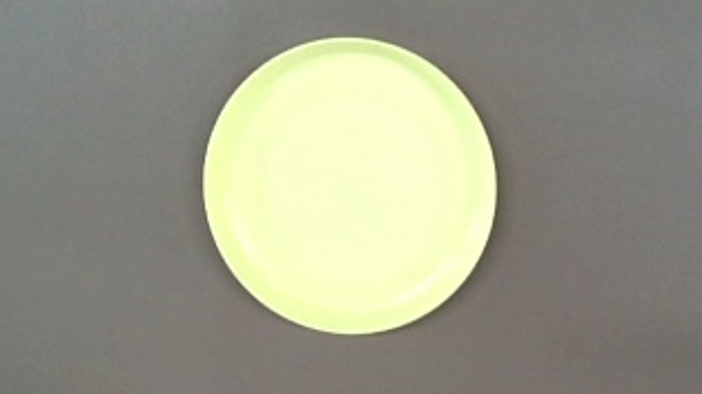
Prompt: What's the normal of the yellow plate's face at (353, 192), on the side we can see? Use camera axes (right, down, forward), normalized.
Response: x=-0.08, y=0.11, z=-0.99

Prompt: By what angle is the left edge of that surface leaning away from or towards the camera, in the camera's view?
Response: 4 deg away

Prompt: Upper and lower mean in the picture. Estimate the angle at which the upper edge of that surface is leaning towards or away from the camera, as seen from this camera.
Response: 6 deg towards

